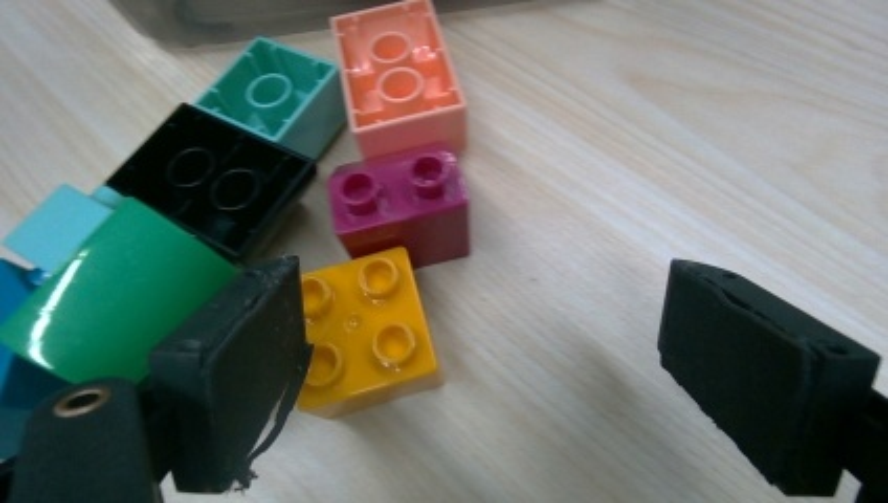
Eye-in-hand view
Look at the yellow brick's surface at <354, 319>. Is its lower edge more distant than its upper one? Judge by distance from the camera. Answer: No
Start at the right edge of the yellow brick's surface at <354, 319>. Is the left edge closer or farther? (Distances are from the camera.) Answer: Farther
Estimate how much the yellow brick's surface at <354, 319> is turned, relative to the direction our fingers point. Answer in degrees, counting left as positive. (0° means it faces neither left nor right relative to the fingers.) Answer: 7
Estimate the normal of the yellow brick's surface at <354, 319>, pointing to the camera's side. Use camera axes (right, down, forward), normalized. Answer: x=-0.08, y=-0.40, z=-0.91
